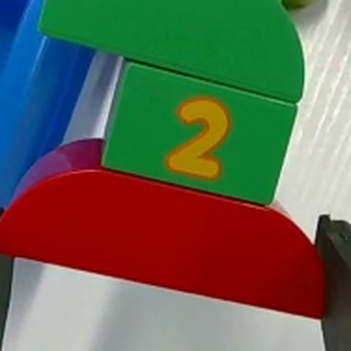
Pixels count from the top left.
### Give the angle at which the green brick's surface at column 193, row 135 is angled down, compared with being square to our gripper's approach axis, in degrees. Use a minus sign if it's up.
-39

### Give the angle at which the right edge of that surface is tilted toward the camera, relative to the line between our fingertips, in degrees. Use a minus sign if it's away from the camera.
-6

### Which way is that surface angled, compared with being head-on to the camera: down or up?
down

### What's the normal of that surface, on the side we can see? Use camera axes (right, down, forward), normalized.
(0.08, 0.23, -0.97)

